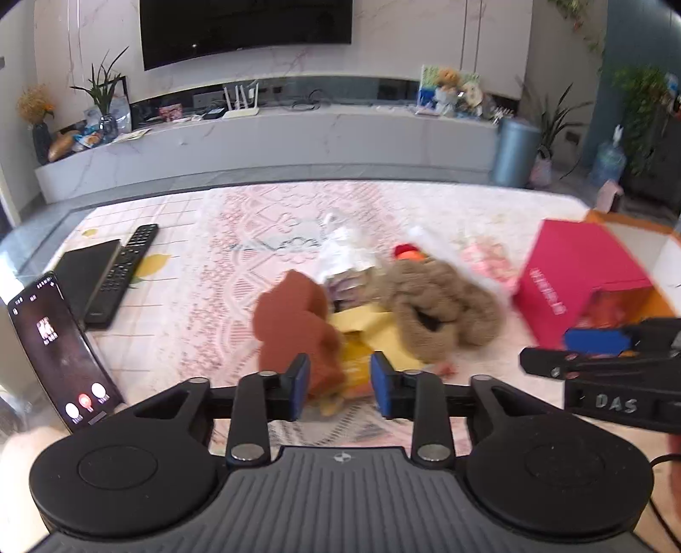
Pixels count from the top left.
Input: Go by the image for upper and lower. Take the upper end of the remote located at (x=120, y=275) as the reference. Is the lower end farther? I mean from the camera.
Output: no
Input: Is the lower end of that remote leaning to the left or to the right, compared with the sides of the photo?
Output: left
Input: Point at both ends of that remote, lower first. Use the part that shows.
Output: (x=91, y=330) and (x=153, y=222)
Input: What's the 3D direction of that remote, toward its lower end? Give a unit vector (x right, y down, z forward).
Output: x=0.08, y=0.66, z=-0.75
